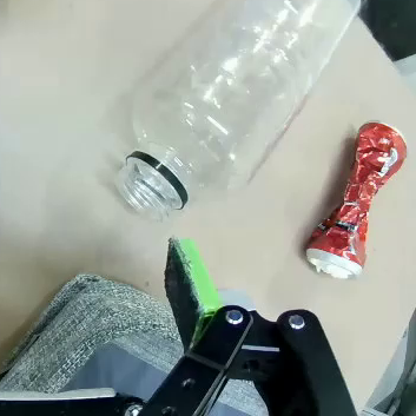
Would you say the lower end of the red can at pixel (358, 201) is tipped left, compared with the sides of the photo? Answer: Yes.
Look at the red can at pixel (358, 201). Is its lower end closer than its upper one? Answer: Yes.
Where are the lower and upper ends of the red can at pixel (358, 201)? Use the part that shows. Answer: (324, 274) and (385, 125)
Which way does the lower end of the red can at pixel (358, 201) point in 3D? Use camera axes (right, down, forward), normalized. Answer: [-0.51, 0.82, -0.26]
